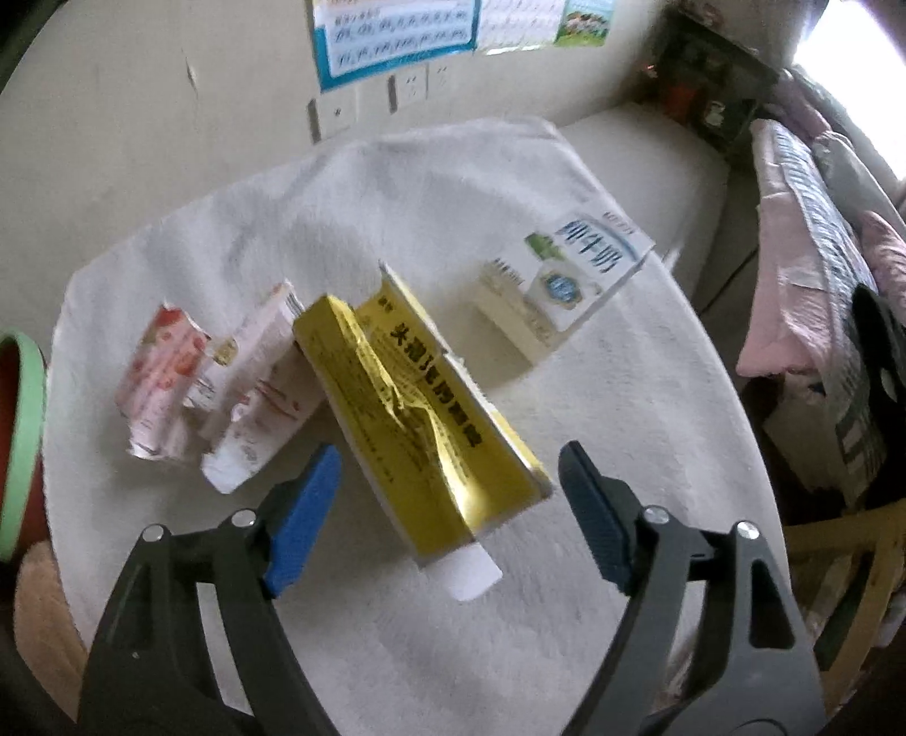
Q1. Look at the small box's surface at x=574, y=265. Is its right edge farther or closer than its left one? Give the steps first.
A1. Normal (right, down, forward): [0.08, -0.38, -0.92]
Result: Farther.

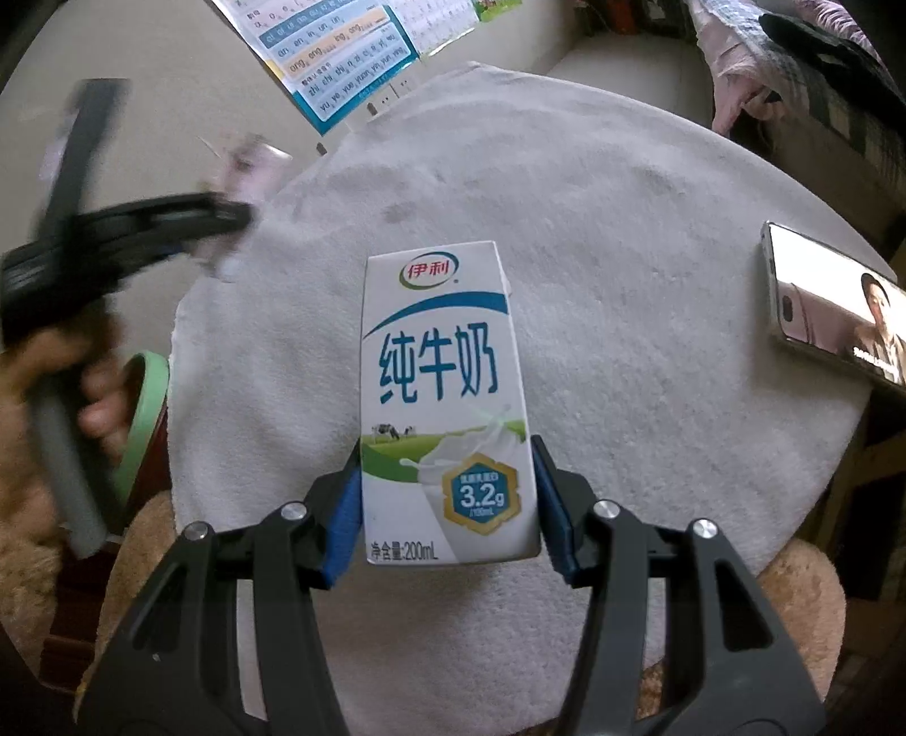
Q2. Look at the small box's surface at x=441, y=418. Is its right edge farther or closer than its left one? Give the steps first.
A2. Normal (right, down, forward): [-0.12, -0.36, -0.93]
Result: Closer.

